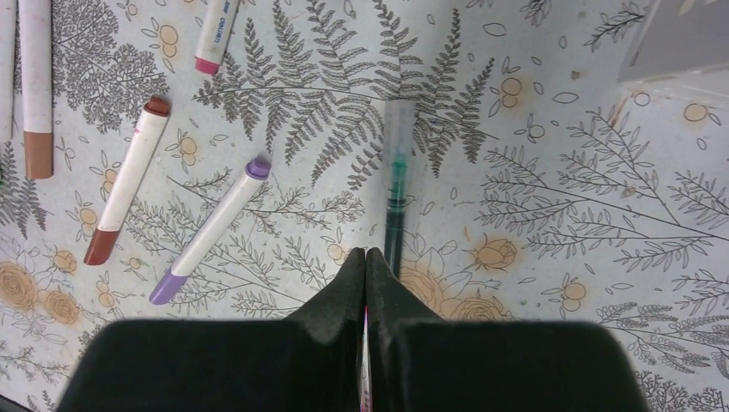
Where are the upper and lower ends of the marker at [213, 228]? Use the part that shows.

[266, 160] and [154, 304]

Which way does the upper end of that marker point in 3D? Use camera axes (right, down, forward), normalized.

(0.66, -0.68, -0.33)

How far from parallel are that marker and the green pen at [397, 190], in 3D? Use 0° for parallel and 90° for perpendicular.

41°

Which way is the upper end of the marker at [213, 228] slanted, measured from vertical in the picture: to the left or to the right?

right

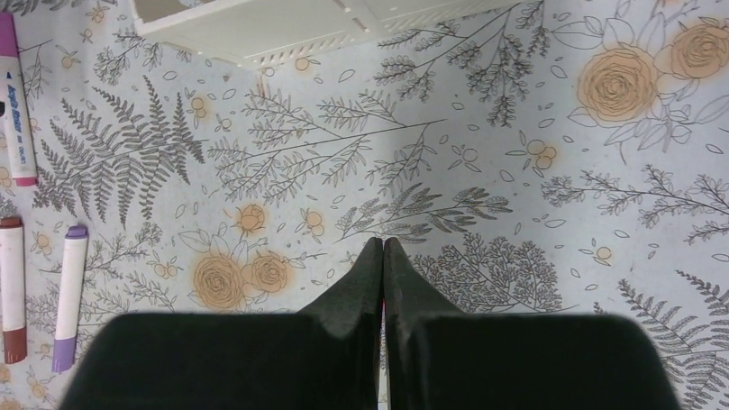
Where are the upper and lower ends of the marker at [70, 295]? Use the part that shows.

[78, 225] and [60, 371]

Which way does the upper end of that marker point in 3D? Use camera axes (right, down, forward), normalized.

(0.26, -0.94, -0.24)

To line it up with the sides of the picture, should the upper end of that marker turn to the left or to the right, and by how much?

turn it left by 7°

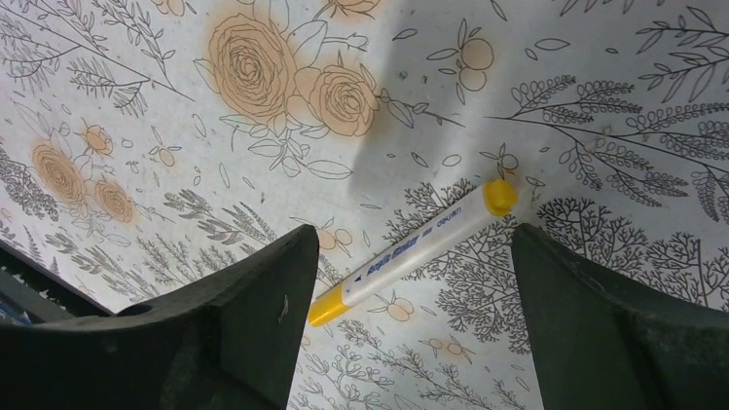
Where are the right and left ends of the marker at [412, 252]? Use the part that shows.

[512, 187] and [307, 319]

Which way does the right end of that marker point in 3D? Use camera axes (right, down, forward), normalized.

(0.58, -0.48, -0.66)

